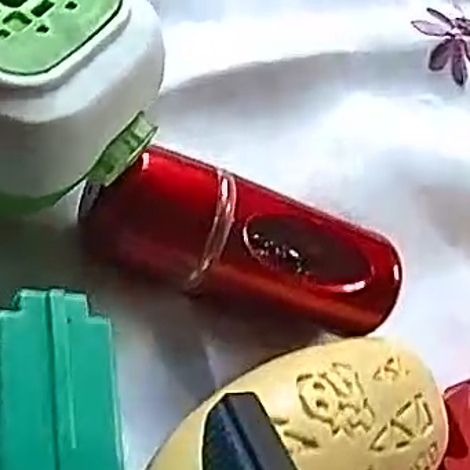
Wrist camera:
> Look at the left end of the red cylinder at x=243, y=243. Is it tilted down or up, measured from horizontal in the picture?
Up
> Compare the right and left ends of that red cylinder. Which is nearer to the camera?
Left
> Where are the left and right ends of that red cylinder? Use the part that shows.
x=86, y=191 and x=399, y=296
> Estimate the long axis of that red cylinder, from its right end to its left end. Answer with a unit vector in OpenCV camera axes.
x=-0.88, y=-0.30, z=-0.37
